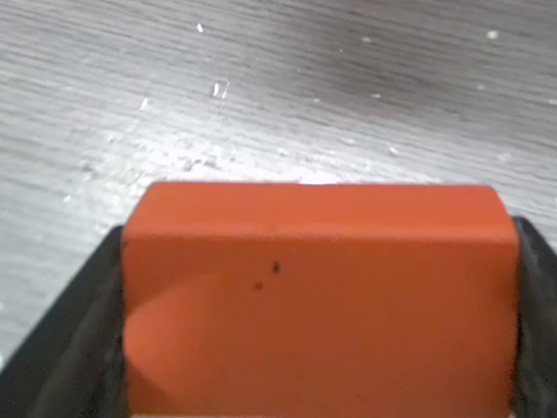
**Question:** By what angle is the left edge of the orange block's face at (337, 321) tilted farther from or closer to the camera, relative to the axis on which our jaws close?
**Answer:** 0°

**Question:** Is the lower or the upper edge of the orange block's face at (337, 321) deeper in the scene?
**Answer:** Lower

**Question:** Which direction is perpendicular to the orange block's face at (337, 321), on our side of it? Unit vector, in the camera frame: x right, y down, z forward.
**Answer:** (-0.07, 0.44, -0.90)

